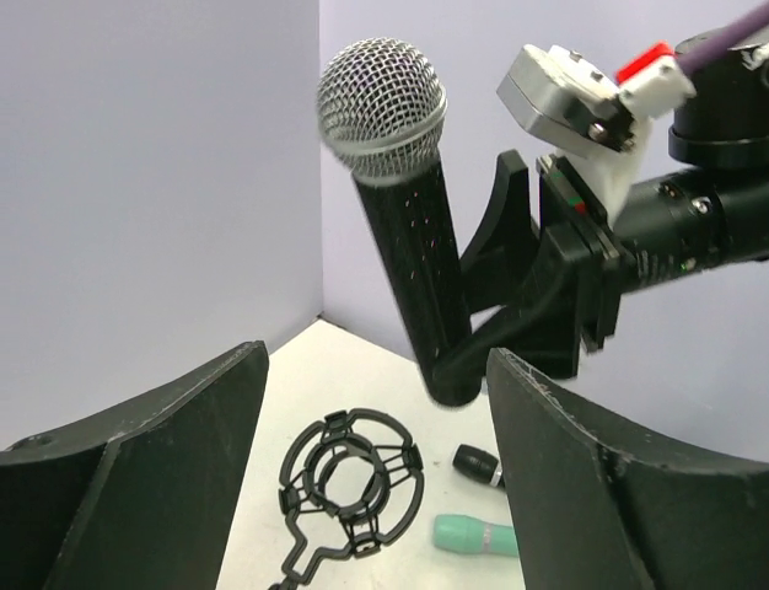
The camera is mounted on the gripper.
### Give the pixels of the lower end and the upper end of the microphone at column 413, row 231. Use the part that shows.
column 460, row 406 and column 360, row 41

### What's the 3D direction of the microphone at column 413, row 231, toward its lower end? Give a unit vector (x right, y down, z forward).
(0.25, 0.67, 0.70)

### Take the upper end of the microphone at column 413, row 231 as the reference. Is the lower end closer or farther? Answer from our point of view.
farther

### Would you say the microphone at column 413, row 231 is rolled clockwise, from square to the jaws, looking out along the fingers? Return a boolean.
false

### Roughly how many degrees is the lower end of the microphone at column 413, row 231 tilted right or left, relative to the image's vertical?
right by 15 degrees

